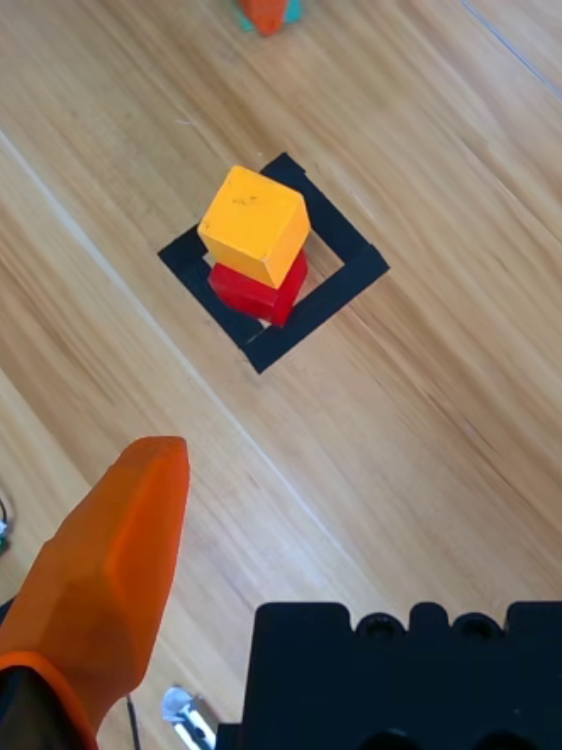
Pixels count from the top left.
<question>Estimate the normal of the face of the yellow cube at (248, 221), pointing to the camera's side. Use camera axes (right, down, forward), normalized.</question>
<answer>x=-0.15, y=-0.24, z=-0.96</answer>
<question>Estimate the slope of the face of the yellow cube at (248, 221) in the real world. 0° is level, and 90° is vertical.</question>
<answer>2 deg</answer>
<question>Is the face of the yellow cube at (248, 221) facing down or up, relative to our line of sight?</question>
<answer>up</answer>
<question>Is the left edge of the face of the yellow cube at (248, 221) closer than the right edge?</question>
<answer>nope</answer>
